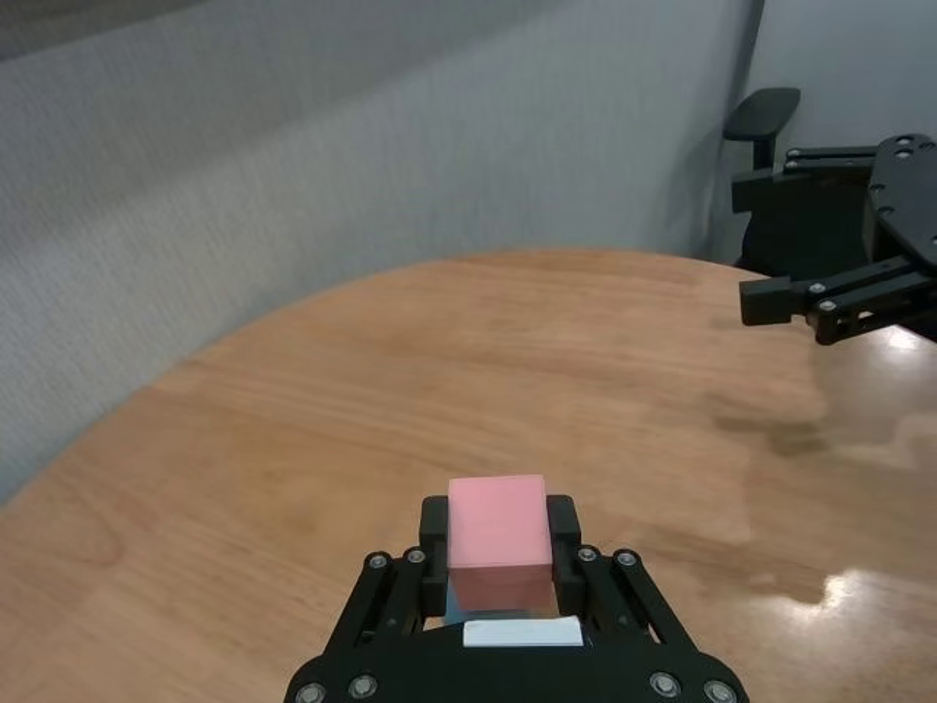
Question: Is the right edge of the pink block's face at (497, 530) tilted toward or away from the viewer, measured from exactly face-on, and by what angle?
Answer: Toward by 6 degrees.

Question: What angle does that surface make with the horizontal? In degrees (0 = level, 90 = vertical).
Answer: 2 degrees.

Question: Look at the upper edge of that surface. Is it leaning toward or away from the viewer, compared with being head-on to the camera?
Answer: Away.

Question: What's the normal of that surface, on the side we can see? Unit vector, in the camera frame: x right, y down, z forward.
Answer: (-0.13, -0.75, -0.64)

